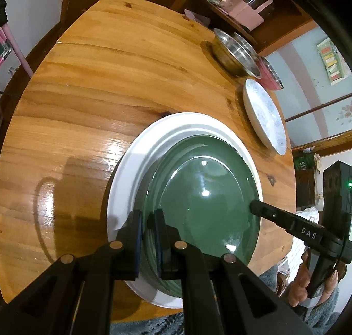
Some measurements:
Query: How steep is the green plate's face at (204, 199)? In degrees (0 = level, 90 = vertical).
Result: 3 degrees
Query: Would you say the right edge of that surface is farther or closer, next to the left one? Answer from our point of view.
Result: farther
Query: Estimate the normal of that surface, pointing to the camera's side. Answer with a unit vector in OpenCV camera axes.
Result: [0.55, -0.15, -0.82]
